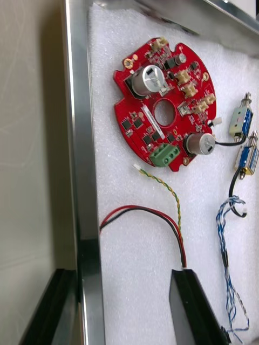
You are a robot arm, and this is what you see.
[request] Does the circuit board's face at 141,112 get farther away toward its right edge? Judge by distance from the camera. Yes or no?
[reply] Yes
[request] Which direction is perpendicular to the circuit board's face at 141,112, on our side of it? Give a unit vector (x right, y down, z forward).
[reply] x=0.49, y=0.06, z=-0.87
